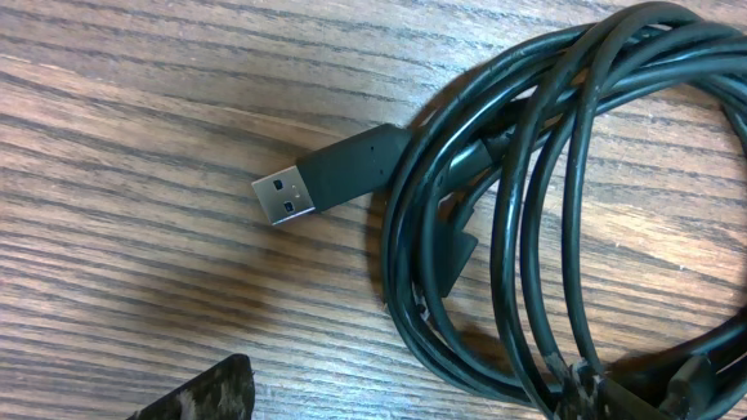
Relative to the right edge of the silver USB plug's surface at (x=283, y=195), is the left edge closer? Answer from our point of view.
No.

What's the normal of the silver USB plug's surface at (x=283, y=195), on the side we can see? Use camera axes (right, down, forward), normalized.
(-0.18, 0.23, -0.96)

